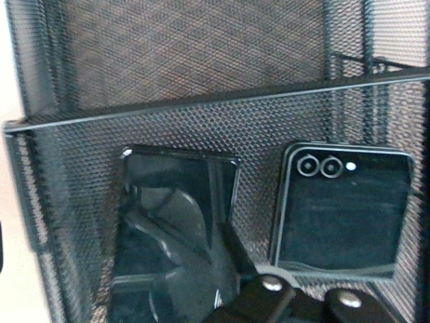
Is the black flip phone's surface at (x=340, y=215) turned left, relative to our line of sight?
No
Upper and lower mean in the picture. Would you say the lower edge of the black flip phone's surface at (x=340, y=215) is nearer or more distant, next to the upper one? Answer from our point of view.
More distant
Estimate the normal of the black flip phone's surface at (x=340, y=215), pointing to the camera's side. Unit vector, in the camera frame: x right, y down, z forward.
[0.16, 0.34, -0.93]
